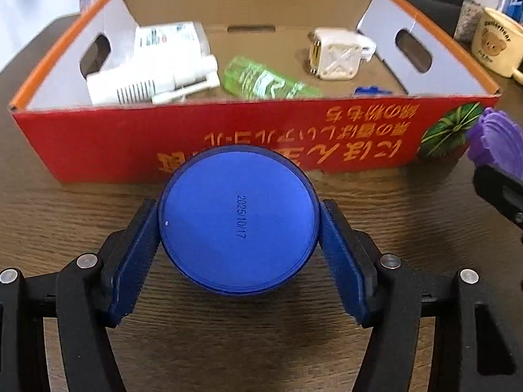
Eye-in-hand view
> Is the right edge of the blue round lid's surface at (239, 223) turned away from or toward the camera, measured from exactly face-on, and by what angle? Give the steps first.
Normal (right, down, forward): (0.07, -0.42, -0.90)
Result: 1° away.
